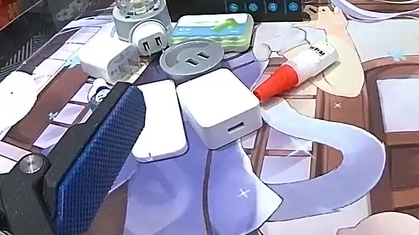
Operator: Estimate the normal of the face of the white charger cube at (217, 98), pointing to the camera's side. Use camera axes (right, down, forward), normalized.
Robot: [-0.18, -0.73, -0.66]
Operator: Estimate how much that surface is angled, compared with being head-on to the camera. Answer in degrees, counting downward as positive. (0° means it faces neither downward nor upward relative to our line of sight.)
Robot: -51
